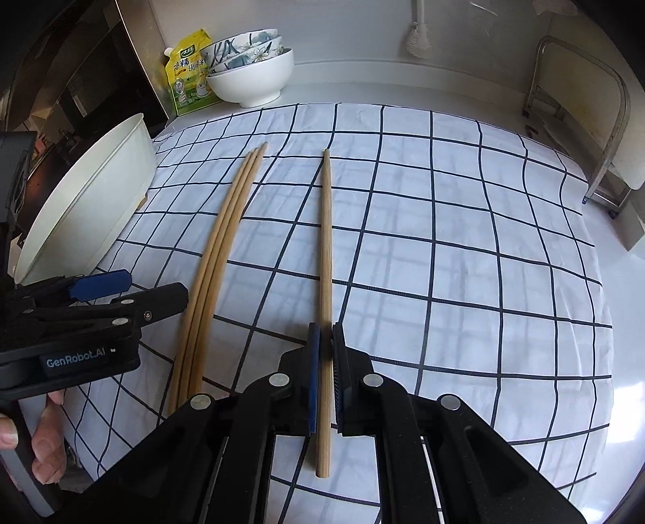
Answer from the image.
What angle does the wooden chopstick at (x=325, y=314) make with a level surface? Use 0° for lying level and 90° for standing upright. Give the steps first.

Ends: upper (x=326, y=149); lower (x=324, y=477)
Axis, lower to upper (right, down, forward): (0.01, -0.85, 0.52)
Up: (-0.14, -0.52, -0.84)
Result: 1°

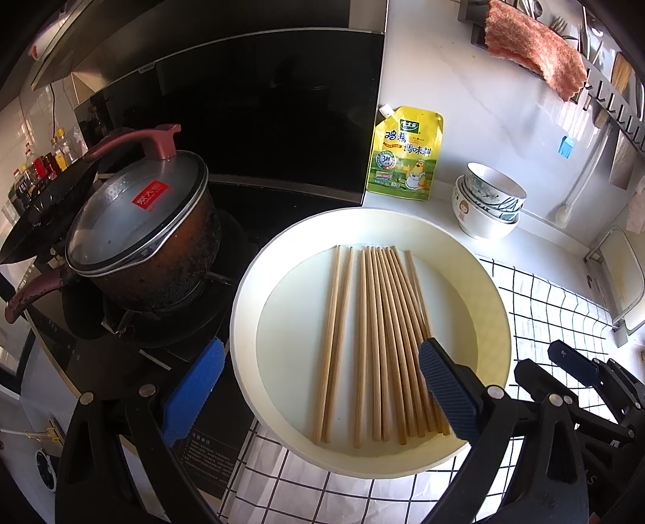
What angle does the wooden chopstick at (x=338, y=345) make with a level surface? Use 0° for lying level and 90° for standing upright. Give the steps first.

Ends: upper (x=351, y=247); lower (x=323, y=442)
Axis, lower to upper (right, down, forward): (0.16, -0.79, 0.60)
Up: (0.03, -0.60, -0.80)
Result: 0°

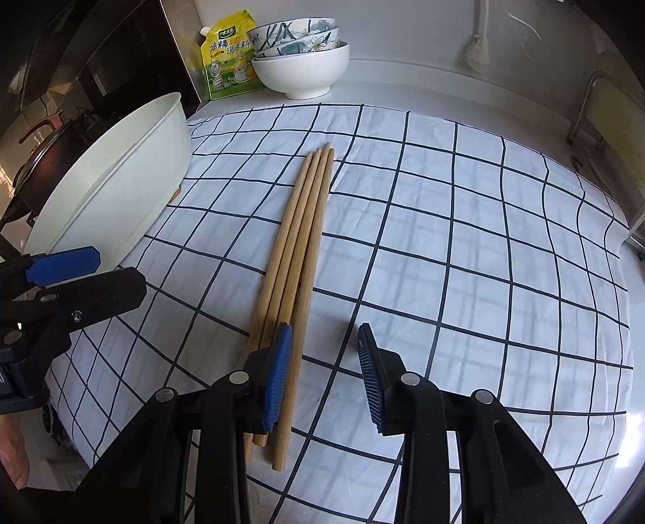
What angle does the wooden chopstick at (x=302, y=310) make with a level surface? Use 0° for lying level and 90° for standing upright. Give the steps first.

Ends: upper (x=331, y=148); lower (x=278, y=471)
Axis, lower to upper (right, down, forward): (0.13, -0.86, 0.49)
Up: (-0.12, -0.52, -0.85)
Result: 1°

